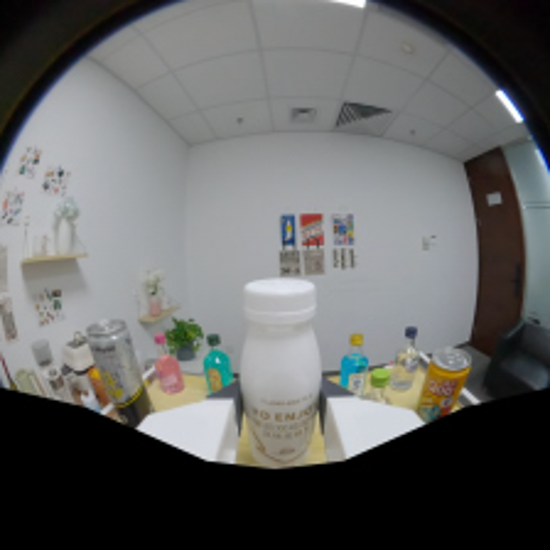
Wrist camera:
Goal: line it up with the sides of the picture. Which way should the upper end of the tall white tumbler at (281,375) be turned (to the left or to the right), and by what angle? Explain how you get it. Ends: upper (282,278); lower (278,467)
Result: turn it left by 1 deg
